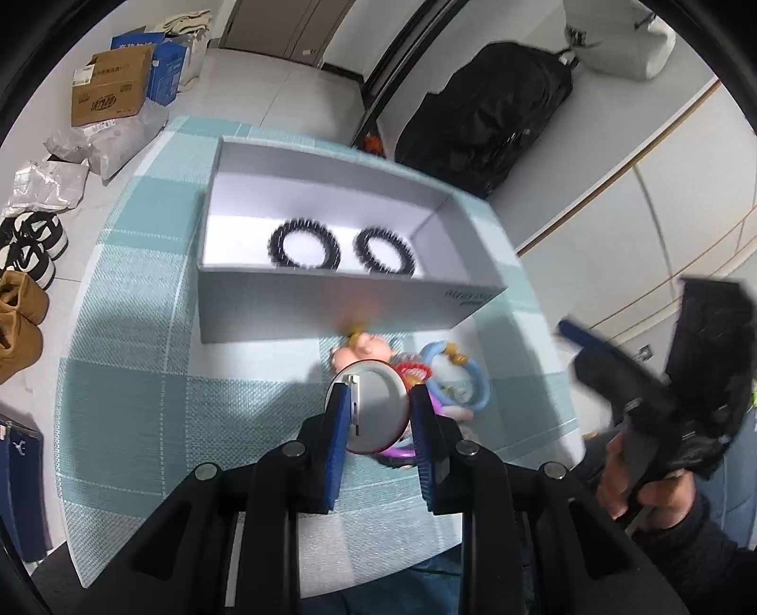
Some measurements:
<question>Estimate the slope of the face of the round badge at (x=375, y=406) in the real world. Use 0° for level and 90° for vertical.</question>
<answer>43 degrees</answer>
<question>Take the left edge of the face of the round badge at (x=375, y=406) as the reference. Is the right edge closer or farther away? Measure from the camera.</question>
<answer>Closer</answer>
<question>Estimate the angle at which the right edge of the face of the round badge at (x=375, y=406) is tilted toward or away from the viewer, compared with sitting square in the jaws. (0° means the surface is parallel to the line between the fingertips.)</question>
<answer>Toward the viewer by 15 degrees</answer>
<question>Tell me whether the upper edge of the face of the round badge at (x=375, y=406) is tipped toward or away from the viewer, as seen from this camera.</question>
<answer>Away from the viewer</answer>
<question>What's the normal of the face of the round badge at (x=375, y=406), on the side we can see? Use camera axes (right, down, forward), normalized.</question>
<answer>x=-0.25, y=-0.50, z=-0.83</answer>
